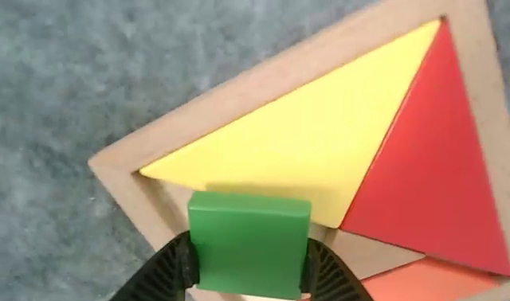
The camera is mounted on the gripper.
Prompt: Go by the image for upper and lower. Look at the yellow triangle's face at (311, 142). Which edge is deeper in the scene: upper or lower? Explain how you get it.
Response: Normal (right, down, forward): [-0.04, 0.35, -0.94]
Result: the lower edge

